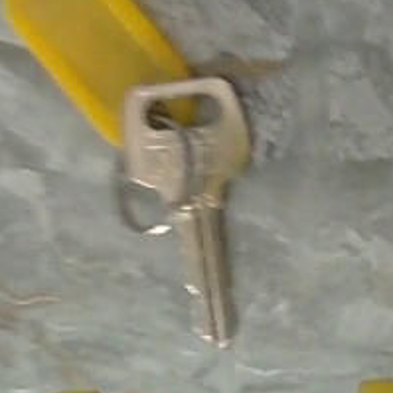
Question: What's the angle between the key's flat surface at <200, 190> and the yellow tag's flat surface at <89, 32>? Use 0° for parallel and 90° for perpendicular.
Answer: 2 deg

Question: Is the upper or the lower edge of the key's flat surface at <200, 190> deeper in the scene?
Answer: Lower

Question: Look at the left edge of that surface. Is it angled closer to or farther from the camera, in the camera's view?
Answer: Farther

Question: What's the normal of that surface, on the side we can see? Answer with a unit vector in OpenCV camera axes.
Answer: (-0.39, 0.21, -0.89)

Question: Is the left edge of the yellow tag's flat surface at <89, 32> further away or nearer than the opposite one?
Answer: Further away

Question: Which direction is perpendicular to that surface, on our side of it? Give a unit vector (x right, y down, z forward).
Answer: (-0.38, 0.18, -0.91)

